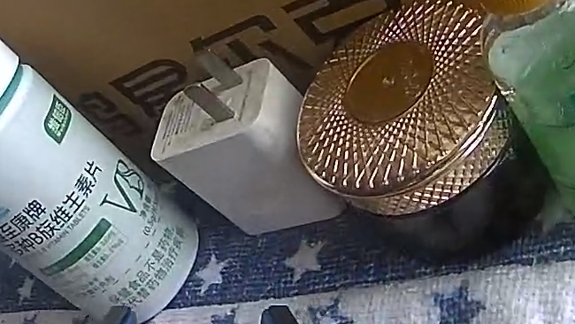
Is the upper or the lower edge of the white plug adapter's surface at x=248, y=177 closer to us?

upper

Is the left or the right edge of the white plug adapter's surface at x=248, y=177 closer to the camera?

right

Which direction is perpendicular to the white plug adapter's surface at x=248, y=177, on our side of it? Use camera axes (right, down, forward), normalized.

[-0.14, 0.80, -0.58]

